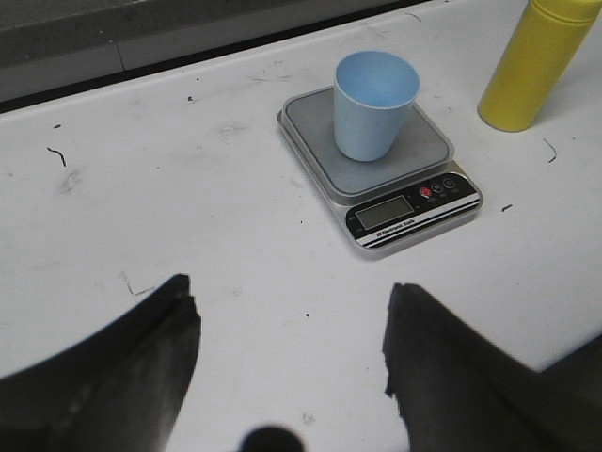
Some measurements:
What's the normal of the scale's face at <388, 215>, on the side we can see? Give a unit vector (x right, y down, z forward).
[0.11, -0.46, -0.88]
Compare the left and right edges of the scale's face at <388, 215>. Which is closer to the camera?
the left edge
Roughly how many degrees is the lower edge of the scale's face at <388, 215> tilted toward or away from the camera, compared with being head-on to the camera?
30° toward the camera
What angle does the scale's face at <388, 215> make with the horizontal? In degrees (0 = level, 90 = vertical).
7°
